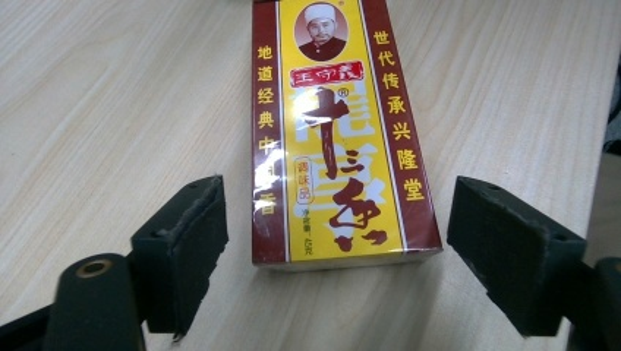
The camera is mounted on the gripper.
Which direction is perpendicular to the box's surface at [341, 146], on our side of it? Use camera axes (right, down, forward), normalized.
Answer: [-0.10, -0.37, -0.92]
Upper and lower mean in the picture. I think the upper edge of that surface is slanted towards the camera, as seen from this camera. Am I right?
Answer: No
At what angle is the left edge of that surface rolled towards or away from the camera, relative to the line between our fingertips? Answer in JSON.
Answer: {"direction": "away", "degrees": 6}
